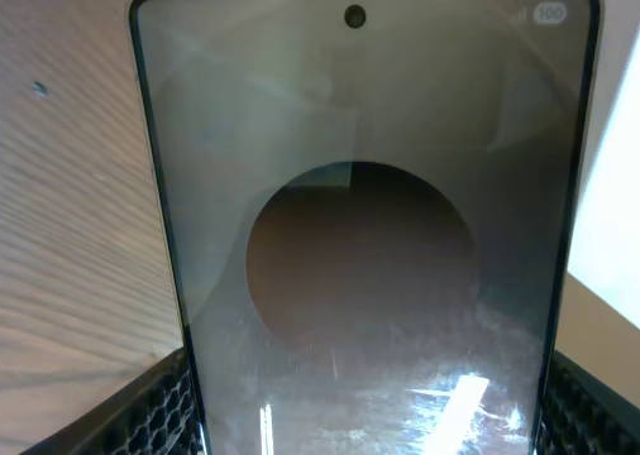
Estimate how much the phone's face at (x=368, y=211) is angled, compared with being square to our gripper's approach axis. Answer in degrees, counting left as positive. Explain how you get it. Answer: Normal (right, down, forward): x=-0.17, y=0.29, z=-0.94
Fingers: x=0.13, y=-0.44, z=0.89
Result: 2
